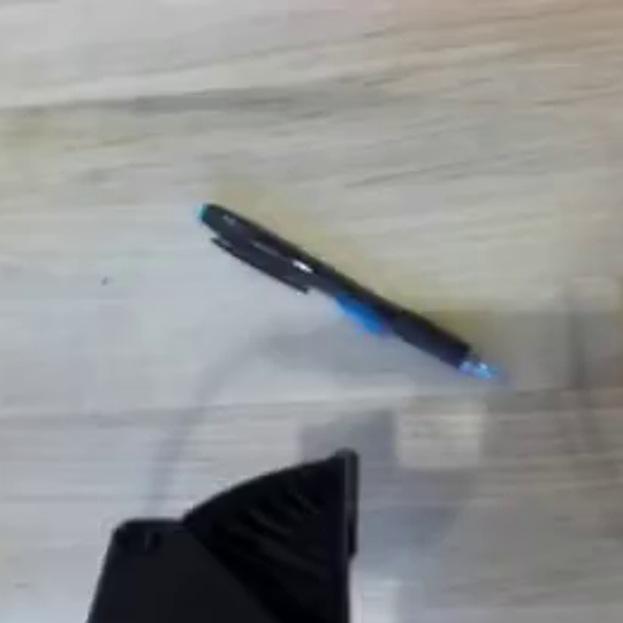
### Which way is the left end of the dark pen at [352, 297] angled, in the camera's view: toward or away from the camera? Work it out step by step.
Ends: left [198, 217]; right [501, 375]
Axis, right to left (right, down, forward): x=-0.87, y=-0.45, z=0.20
Result: away

